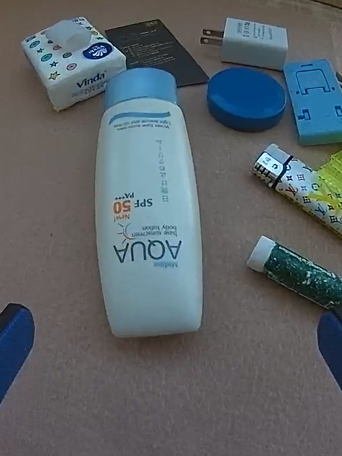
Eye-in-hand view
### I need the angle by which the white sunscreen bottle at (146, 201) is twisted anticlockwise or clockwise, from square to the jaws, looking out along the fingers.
anticlockwise by 6 degrees

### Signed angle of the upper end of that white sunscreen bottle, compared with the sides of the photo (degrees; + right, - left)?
-3

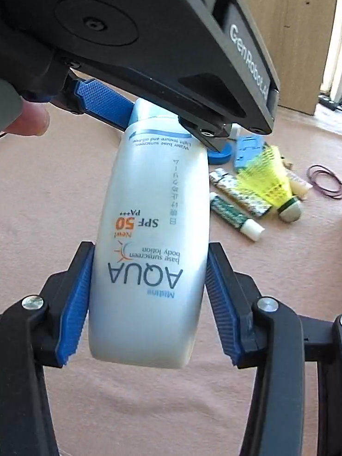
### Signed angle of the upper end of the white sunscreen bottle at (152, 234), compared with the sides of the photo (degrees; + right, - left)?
6

